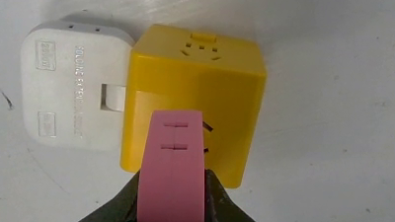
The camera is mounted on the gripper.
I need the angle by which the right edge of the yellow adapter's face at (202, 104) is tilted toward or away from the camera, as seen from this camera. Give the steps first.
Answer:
Normal (right, down, forward): [0.02, 0.23, -0.97]
Result: 2 deg away from the camera
